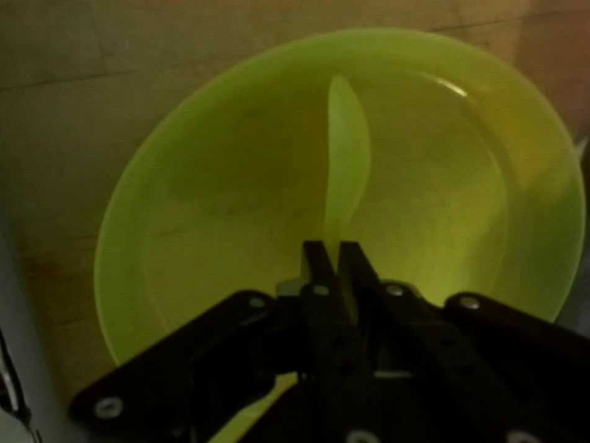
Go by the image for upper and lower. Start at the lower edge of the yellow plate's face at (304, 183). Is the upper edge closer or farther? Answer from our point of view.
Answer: closer
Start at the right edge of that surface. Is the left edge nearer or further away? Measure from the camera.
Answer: nearer
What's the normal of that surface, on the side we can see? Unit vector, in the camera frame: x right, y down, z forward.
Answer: [0.20, 0.44, -0.87]
